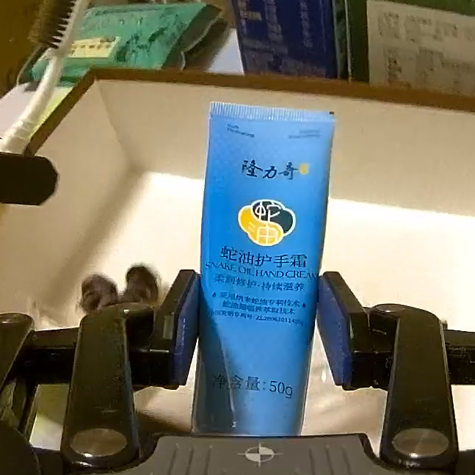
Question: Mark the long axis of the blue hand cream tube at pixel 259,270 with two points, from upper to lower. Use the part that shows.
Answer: 266,105 and 251,435

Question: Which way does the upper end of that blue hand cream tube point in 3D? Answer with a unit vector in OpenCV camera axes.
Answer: [0.05, -1.00, 0.03]

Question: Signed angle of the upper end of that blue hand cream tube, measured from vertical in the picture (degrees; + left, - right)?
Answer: -3

